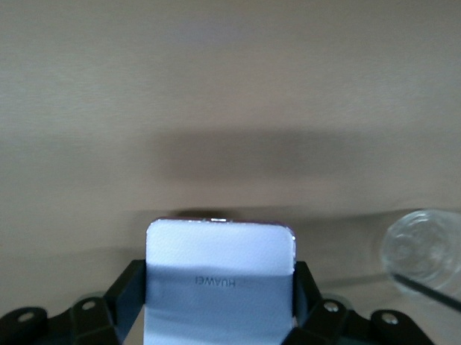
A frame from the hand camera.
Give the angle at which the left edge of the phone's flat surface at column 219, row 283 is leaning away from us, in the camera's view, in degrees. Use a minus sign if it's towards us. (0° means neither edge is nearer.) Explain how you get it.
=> Normal (right, down, forward): [-0.12, -0.05, -0.99]
Result: 9
